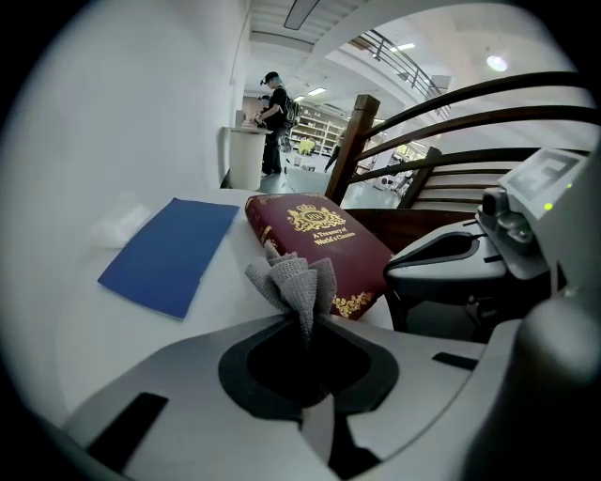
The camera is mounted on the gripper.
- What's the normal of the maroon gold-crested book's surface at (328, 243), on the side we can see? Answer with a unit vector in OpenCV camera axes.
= (0.23, -0.71, -0.66)
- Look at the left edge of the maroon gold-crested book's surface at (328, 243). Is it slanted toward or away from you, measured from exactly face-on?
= toward me
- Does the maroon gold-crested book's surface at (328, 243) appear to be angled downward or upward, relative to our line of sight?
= upward
